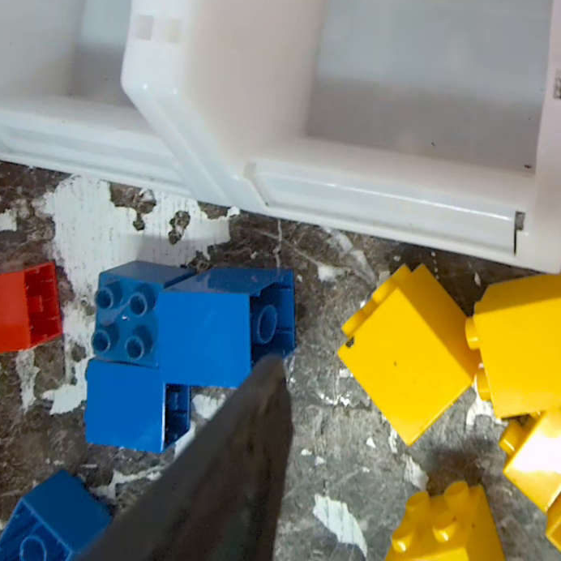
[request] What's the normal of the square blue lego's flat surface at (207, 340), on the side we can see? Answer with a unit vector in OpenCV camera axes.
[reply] x=-0.48, y=0.25, z=-0.84
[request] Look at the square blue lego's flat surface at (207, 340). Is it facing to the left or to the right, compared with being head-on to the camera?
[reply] Left
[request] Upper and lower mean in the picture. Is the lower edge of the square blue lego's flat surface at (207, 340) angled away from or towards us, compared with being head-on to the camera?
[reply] Away
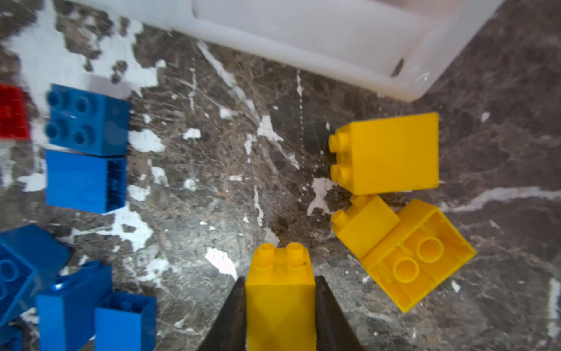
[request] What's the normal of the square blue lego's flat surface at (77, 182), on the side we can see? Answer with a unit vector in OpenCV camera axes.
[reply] x=-0.06, y=0.14, z=-0.99
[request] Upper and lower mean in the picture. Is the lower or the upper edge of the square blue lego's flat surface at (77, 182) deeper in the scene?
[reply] Lower
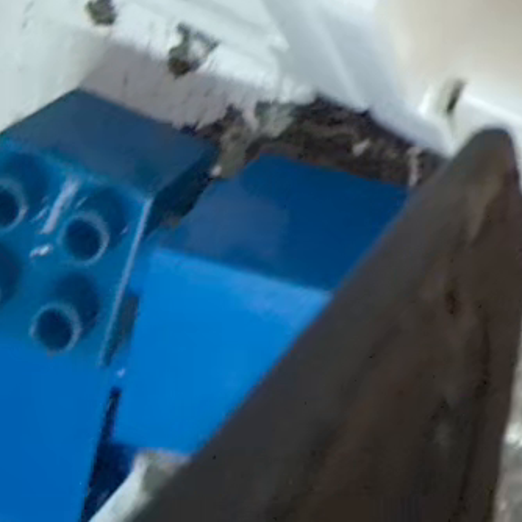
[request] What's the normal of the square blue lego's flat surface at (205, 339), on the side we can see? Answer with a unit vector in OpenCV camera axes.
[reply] x=-0.47, y=0.44, z=-0.76
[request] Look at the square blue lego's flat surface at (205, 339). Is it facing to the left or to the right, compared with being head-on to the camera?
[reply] Left
